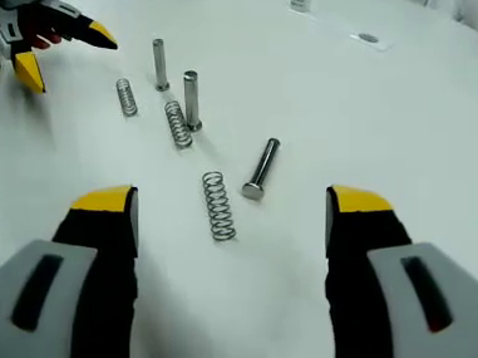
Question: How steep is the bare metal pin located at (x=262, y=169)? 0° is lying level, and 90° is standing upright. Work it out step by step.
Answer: Ends: upper (x=275, y=138); lower (x=248, y=198)
Axis, lower to upper (right, down, forward): (0.37, -0.71, 0.60)
Up: (0.06, -0.57, -0.82)
Result: 4 deg

